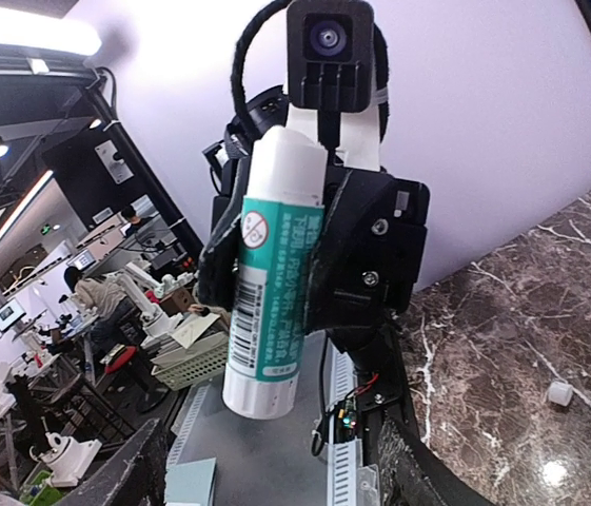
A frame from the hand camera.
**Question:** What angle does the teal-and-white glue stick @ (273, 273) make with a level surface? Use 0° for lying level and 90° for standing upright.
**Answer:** 51°

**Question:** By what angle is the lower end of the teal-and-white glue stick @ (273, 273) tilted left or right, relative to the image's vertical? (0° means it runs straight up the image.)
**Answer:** left by 6°

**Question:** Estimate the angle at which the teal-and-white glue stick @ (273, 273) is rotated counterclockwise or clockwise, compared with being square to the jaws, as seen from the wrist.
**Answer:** clockwise by 7°

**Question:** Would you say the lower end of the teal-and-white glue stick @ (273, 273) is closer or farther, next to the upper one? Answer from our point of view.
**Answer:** farther

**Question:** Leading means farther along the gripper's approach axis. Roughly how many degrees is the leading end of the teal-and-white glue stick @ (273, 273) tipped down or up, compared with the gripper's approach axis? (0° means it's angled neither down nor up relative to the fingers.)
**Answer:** up by 72°

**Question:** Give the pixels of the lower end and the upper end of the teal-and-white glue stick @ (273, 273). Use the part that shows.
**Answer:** (258, 419) and (288, 127)

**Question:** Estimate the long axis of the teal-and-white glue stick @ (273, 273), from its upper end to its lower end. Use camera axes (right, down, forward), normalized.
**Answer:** x=-0.11, y=0.99, z=0.13

